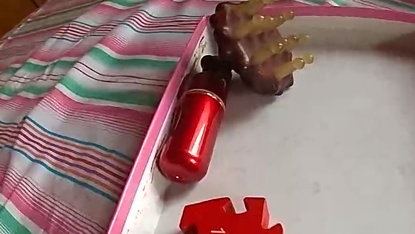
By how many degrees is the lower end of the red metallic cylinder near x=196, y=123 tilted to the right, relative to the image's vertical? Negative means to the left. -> -16
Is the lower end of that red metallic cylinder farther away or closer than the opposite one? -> closer
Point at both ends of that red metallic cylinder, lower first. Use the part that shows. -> x=179, y=182 and x=213, y=63
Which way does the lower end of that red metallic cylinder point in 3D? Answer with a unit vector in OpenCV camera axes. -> (-0.20, 0.74, -0.64)
